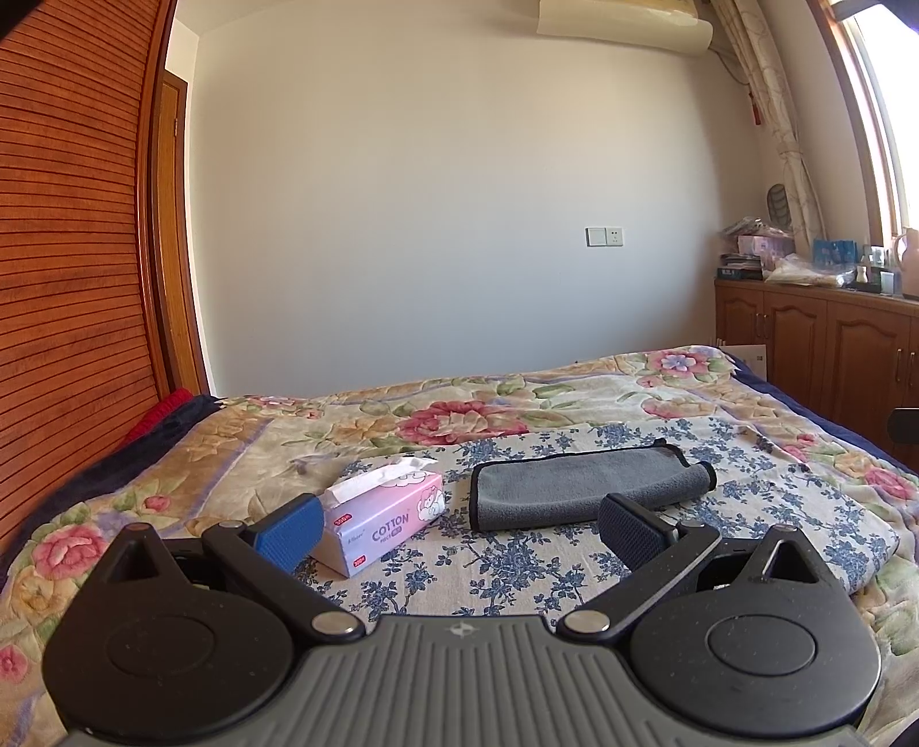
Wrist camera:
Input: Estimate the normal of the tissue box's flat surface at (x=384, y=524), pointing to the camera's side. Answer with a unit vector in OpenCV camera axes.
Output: [0.79, 0.04, -0.61]
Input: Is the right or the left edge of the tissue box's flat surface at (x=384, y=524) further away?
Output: Right
